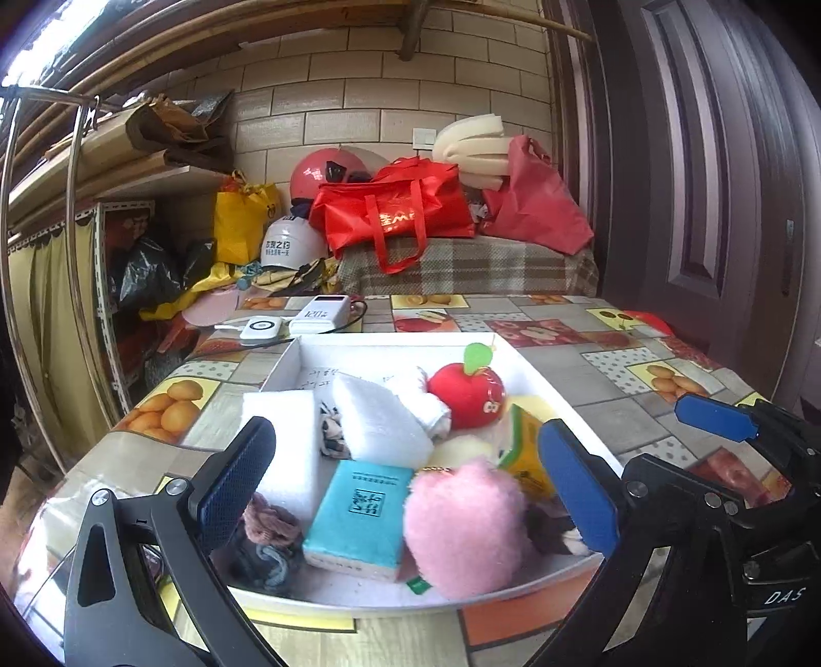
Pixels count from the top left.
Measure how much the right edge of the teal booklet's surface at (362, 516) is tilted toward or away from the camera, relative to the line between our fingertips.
Toward the camera by 1°
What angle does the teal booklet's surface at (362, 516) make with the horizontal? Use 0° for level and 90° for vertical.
3°
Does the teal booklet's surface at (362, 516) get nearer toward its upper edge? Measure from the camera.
No
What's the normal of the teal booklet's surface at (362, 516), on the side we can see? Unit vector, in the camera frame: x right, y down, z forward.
(0.00, -0.92, -0.39)
